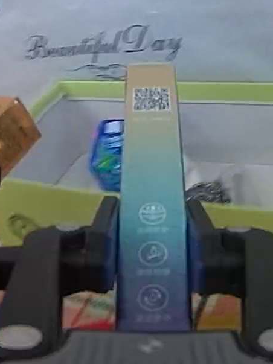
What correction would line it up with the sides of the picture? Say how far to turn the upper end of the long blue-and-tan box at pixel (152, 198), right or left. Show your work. Ends: upper (151, 63); lower (153, 332)
Result: 0 degrees
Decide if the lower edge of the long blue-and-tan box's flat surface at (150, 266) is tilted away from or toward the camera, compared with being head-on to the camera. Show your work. Normal (right, down, forward): (-0.07, -0.60, -0.80)
Result: Toward
